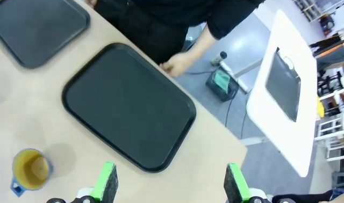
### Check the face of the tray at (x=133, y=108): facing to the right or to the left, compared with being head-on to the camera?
to the right

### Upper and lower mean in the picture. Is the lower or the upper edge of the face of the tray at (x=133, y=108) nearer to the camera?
the lower edge

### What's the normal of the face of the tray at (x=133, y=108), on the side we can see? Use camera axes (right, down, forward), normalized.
(0.45, -0.30, -0.84)

